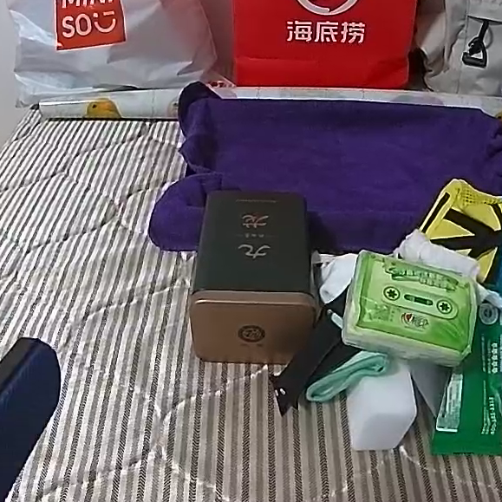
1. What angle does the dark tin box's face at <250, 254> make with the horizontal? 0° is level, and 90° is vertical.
1 deg
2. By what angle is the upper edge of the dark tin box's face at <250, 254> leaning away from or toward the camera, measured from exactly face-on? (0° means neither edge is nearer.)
Away by 47 deg
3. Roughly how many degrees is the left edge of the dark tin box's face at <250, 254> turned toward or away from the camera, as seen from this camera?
0 deg
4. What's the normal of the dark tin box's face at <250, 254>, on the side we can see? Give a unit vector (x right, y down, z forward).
x=0.00, y=-0.74, z=-0.68
